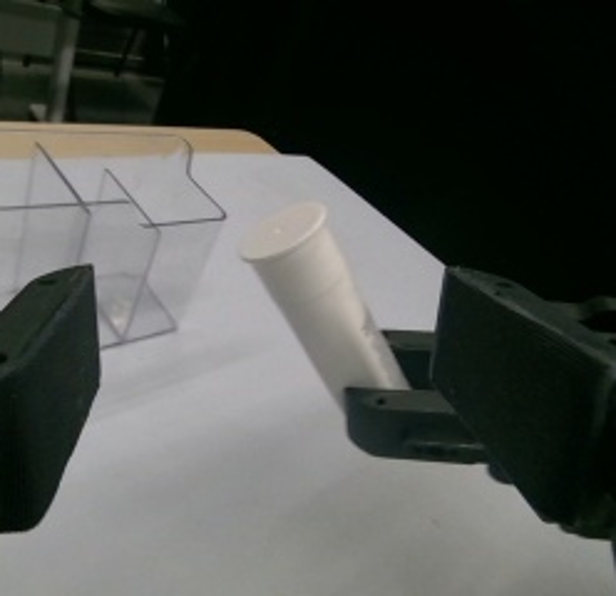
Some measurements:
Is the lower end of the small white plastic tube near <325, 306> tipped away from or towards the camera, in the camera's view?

away from the camera

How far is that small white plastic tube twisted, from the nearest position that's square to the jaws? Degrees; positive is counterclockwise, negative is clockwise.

30

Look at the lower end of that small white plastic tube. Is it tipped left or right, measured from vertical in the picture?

right

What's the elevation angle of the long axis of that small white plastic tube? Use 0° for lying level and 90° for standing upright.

41 deg

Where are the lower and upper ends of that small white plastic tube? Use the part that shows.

<377, 403> and <274, 213>

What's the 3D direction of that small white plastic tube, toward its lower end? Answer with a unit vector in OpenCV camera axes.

x=0.41, y=0.74, z=0.54

